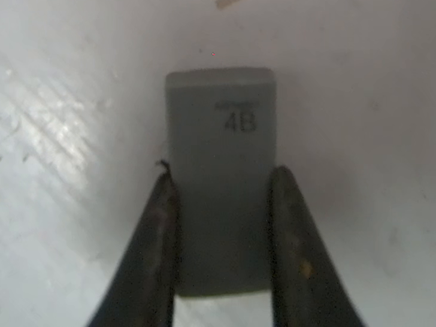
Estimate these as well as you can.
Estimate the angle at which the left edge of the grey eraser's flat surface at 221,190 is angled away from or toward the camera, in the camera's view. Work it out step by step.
Normal (right, down, forward): x=0.06, y=0.43, z=-0.90
Result: toward by 4 degrees

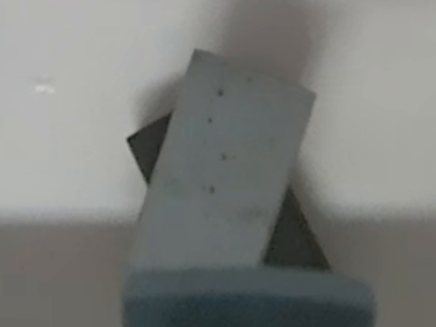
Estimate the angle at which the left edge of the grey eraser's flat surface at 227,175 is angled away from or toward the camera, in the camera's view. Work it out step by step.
Normal (right, down, forward): x=-0.16, y=0.08, z=-0.98
Result: away by 8 degrees

